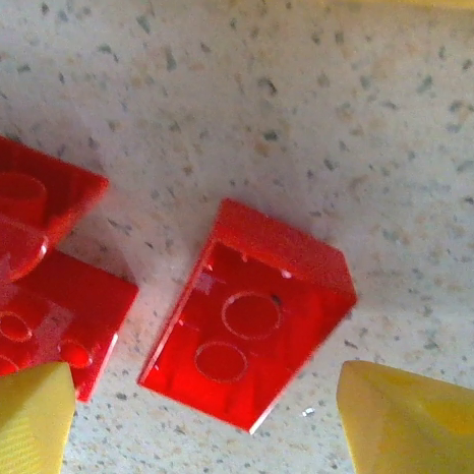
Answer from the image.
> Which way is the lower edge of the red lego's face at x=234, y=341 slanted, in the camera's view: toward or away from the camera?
away
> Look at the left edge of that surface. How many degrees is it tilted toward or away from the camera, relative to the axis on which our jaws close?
9 degrees away
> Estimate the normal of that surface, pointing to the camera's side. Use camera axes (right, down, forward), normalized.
[-0.07, 0.36, -0.93]
